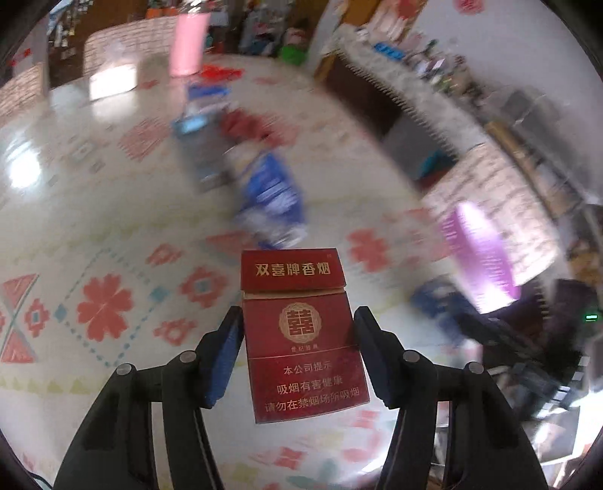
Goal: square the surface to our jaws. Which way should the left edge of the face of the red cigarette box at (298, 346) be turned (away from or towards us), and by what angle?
turn it 10 degrees away from us
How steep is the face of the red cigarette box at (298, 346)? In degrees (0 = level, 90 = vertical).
7 degrees
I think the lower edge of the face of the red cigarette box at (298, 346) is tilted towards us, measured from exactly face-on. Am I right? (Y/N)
Y
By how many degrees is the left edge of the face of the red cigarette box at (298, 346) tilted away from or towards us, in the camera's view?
11 degrees towards
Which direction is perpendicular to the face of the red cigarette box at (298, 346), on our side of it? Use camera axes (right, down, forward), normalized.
[0.19, -0.55, -0.81]
